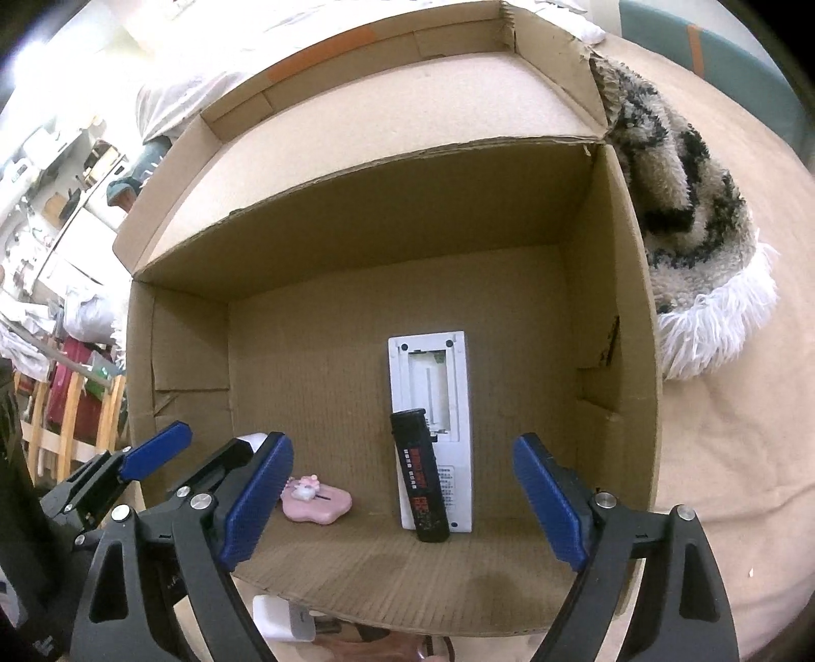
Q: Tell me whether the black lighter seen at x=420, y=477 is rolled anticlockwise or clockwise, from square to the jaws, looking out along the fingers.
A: anticlockwise
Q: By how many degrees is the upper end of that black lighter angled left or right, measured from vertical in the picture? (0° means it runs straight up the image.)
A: 12 degrees left
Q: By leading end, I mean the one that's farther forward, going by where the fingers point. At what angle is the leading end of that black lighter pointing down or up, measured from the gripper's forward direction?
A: 70 degrees up
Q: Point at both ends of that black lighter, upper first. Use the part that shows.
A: x=405, y=409 and x=435, y=543
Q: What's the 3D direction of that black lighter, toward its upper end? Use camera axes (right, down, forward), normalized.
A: (-0.21, -0.97, 0.15)
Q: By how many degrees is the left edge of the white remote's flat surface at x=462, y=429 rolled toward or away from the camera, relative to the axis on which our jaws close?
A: 17 degrees away from the camera
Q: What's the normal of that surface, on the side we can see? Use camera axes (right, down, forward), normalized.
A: (-0.29, -0.11, -0.95)
